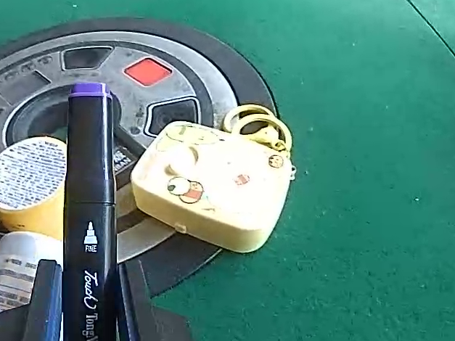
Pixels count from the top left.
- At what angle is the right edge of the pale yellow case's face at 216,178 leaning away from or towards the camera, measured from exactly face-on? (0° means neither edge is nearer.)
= Away from the camera by 1°.
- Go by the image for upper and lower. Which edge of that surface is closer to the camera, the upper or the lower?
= The lower edge.
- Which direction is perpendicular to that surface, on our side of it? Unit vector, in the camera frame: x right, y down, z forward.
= [0.03, -0.65, -0.76]
